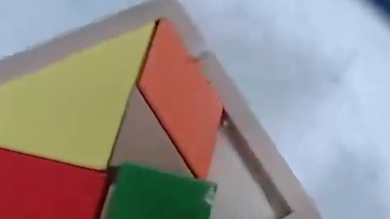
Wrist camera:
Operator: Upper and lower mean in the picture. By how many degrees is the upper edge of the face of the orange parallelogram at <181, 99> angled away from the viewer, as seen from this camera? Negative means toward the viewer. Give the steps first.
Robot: Normal (right, down, forward): [0.03, -0.39, -0.92]
Result: 24
